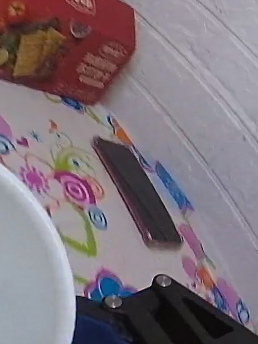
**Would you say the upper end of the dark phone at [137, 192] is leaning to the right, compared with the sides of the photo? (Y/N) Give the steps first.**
Ends: upper [101, 132]; lower [169, 253]
Result: N

